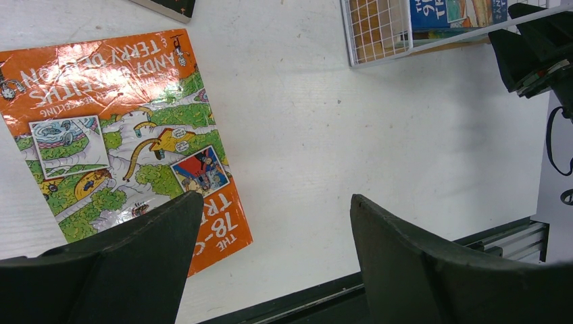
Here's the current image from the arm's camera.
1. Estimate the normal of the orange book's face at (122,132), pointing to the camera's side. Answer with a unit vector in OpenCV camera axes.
(0.54, 0.11, -0.84)
